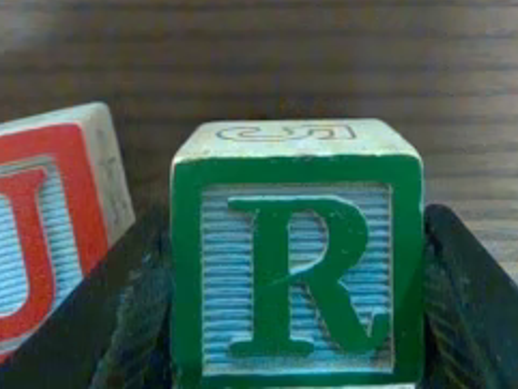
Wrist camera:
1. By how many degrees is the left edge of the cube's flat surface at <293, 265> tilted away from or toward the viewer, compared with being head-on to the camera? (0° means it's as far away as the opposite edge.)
toward the viewer by 3 deg
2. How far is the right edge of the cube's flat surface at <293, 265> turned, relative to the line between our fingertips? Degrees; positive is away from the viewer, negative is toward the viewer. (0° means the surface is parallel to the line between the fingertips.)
2
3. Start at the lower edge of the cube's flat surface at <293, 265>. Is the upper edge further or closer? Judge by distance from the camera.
closer
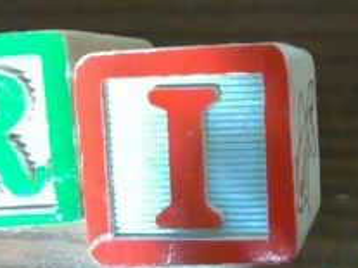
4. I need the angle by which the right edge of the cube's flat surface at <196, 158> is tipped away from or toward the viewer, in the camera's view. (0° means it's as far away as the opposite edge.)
toward the viewer by 20 deg
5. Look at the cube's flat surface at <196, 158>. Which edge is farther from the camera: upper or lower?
the lower edge
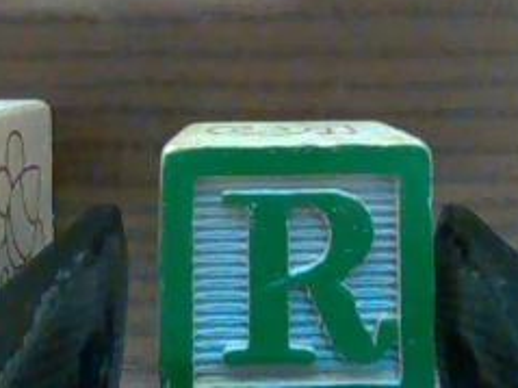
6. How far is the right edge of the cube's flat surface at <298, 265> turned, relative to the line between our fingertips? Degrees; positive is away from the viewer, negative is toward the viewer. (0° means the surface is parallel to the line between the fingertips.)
-1
